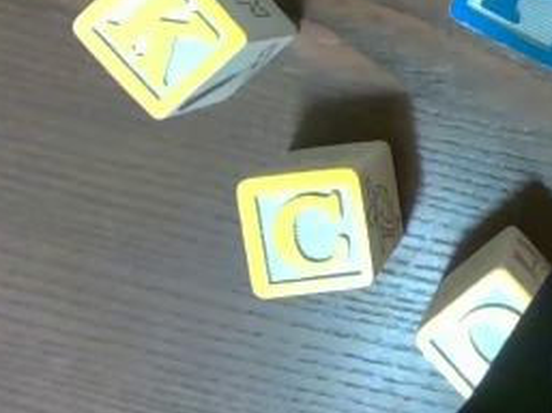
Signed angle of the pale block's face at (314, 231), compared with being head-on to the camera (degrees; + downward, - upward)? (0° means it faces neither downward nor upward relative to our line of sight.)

19

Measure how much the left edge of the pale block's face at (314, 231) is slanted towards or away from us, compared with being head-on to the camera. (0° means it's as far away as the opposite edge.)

away by 20 degrees

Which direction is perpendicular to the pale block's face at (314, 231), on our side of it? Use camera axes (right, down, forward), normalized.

(-0.38, 0.28, -0.88)

